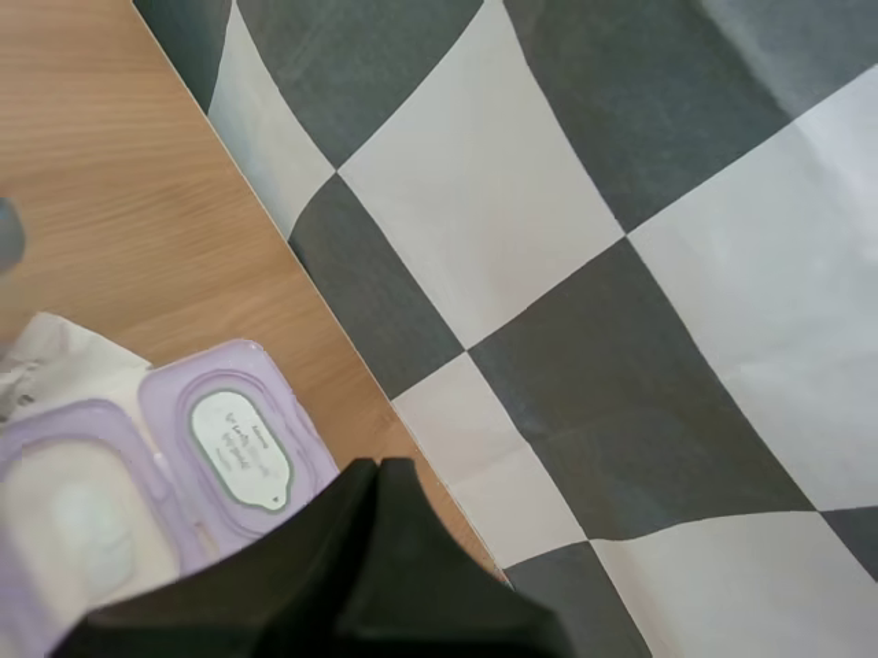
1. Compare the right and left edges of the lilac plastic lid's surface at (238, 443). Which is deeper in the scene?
Right.
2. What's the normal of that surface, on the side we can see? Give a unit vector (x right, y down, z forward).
(0.59, -0.38, -0.71)
